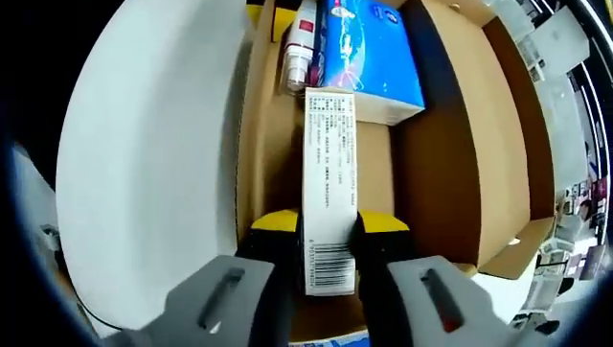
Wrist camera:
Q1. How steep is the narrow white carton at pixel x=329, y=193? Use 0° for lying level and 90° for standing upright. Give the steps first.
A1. Ends: upper x=331, y=88; lower x=326, y=296
Axis, lower to upper (right, down, forward): (0.03, -1.00, -0.01)
Up: (0.22, -0.10, -0.97)
Result: 7°.

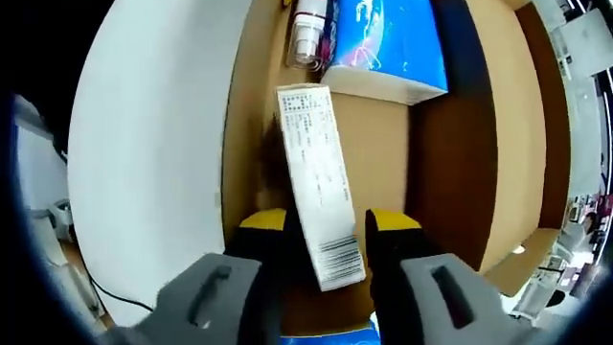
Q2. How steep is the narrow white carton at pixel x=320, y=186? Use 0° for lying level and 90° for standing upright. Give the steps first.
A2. Ends: upper x=300, y=82; lower x=342, y=287
Axis, lower to upper (right, down, forward): (-0.19, -0.98, -0.03)
Up: (0.14, 0.08, -0.99)
Result: 4°.

